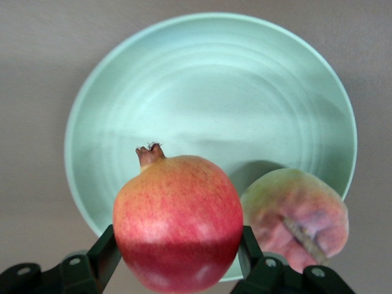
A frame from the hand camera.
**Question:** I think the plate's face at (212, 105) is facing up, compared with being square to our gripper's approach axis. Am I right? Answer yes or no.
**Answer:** no

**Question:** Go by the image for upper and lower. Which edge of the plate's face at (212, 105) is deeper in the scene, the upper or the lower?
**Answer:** the lower edge

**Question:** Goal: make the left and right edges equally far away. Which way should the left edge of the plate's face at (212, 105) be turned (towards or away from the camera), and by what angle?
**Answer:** turn it 5 deg away from the camera

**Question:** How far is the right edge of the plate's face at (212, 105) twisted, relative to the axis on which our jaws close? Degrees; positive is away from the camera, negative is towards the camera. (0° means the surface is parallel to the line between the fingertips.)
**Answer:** 1

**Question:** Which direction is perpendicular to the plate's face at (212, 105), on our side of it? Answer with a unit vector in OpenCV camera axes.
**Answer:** x=0.03, y=0.34, z=-0.94

